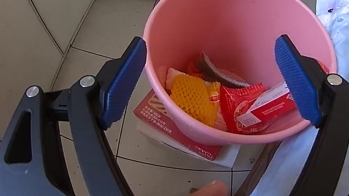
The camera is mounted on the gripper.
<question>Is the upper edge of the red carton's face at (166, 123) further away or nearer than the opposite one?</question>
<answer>Further away.</answer>
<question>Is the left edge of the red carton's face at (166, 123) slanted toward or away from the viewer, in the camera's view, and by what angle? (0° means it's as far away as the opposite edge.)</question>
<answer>Away from the viewer by 2 deg.</answer>
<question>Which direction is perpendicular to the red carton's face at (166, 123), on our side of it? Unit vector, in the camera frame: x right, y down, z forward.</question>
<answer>x=0.00, y=-0.30, z=-0.95</answer>
